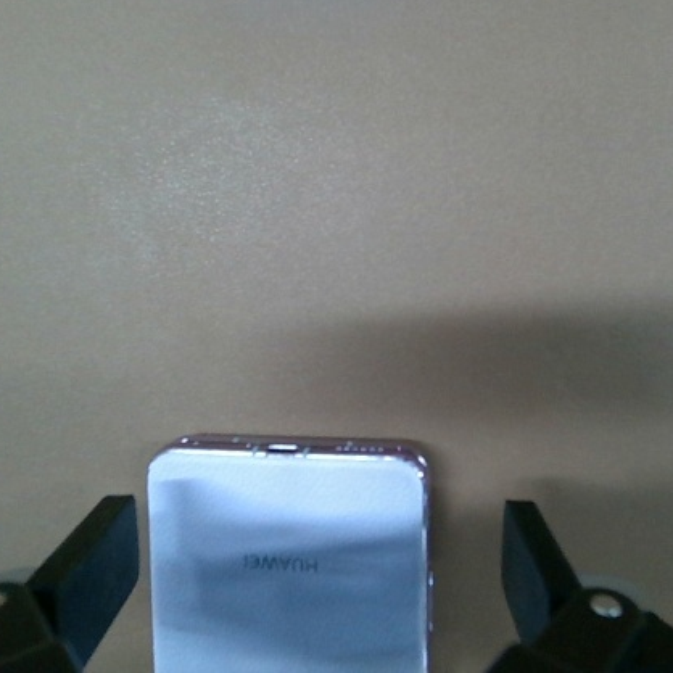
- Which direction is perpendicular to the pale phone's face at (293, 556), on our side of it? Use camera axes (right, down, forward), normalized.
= x=-0.17, y=0.11, z=-0.98
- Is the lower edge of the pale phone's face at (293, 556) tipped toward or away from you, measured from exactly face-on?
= away from me
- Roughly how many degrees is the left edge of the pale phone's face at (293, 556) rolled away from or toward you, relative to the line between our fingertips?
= 7 degrees away from me
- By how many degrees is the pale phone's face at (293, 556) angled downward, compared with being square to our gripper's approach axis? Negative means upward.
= -5
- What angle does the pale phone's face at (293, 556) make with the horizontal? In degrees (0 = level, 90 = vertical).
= 2 degrees
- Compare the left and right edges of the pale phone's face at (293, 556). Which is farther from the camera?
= the left edge
